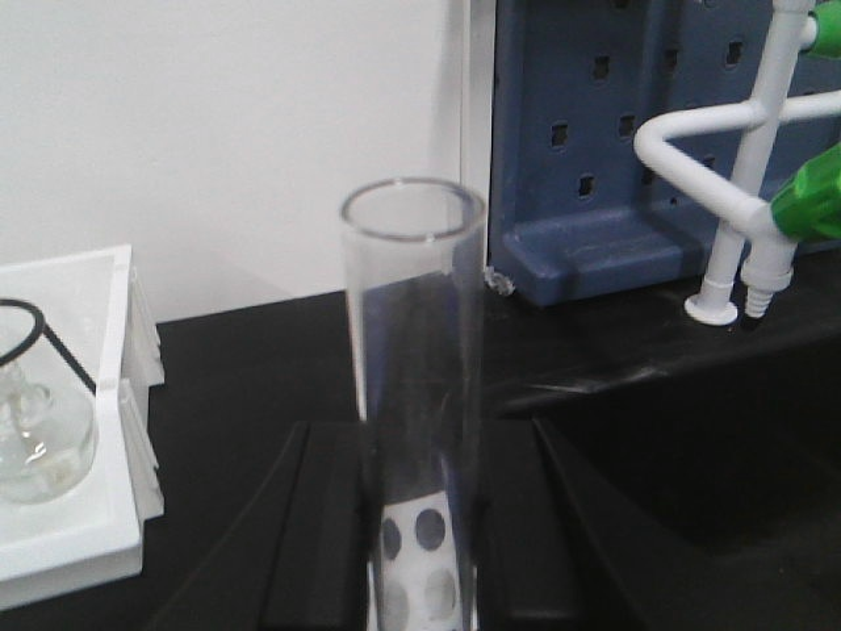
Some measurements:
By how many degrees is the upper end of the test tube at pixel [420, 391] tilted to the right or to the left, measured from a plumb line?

right by 2°

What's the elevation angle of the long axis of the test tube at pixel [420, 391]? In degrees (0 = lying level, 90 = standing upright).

74°

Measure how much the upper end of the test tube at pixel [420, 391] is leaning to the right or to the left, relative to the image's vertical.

0°

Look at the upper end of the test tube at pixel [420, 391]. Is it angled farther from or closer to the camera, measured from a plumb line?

farther

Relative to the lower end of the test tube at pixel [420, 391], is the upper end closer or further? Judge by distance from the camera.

closer

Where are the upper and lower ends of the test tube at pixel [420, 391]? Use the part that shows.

[420, 178] and [419, 630]

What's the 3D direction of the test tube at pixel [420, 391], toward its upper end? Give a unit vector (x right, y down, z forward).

x=0.00, y=-0.94, z=-0.33

